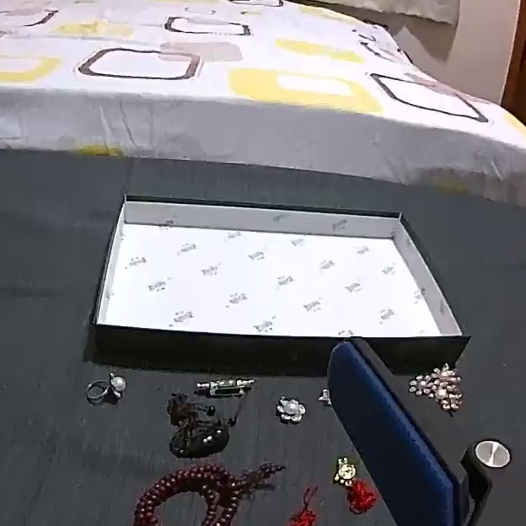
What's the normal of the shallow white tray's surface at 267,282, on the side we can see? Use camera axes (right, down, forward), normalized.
(0.16, -0.80, -0.58)
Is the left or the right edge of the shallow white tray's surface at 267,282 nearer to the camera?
left
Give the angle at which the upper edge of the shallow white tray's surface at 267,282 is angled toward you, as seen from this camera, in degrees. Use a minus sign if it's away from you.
-52
